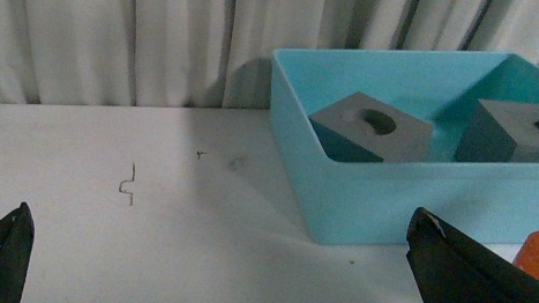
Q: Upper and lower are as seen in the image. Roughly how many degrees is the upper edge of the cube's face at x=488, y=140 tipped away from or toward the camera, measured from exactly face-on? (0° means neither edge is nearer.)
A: Away by 5 deg
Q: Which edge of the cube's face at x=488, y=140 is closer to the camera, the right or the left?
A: Right
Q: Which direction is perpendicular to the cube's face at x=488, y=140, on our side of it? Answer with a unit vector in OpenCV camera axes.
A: x=-0.98, y=-0.06, z=-0.21
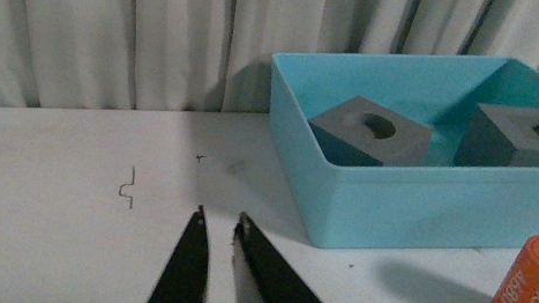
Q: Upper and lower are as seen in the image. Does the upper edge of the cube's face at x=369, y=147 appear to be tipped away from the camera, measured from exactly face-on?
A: Yes
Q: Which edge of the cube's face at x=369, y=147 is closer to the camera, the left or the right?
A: Left
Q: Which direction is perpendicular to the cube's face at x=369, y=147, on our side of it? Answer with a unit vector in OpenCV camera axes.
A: x=0.14, y=-0.78, z=-0.61
